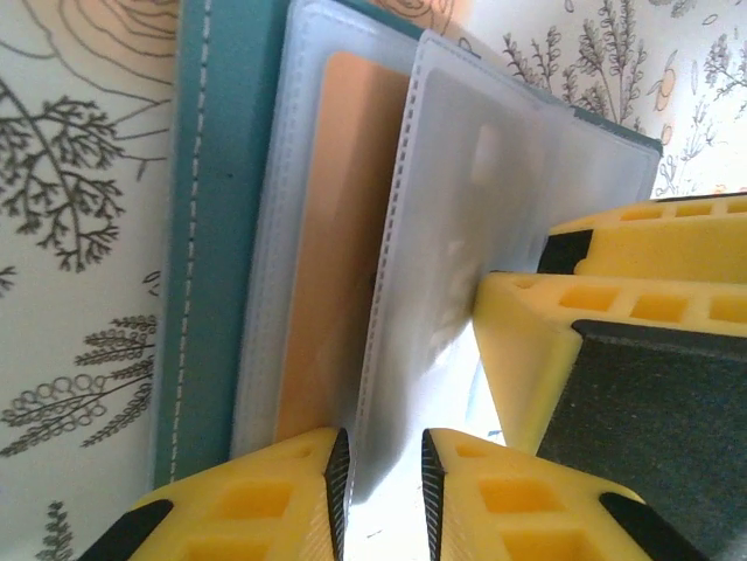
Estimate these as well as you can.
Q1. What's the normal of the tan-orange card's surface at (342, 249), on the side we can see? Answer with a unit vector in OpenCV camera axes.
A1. [0.65, 0.33, -0.68]

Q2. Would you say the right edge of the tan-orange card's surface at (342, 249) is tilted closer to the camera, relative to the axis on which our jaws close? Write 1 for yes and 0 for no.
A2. 0

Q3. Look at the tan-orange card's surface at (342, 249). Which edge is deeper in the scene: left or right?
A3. right

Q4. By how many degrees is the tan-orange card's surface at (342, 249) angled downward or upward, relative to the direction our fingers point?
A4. down by 1 deg

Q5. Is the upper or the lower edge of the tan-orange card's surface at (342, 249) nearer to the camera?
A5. upper

